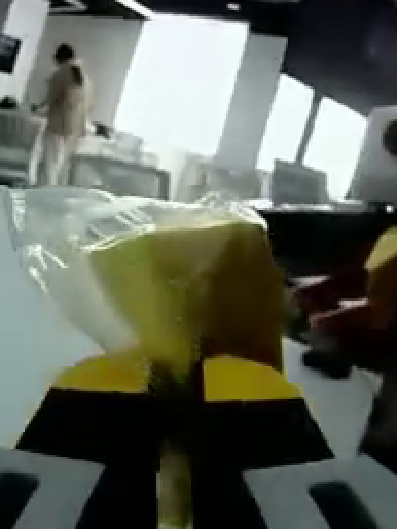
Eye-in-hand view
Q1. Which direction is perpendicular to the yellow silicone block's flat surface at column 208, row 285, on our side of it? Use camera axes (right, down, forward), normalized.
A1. (0.51, -0.08, -0.86)

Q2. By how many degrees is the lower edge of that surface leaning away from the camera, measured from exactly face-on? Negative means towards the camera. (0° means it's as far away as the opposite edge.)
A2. -3

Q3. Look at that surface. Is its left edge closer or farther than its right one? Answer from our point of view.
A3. closer

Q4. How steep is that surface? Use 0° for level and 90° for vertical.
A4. 61 deg

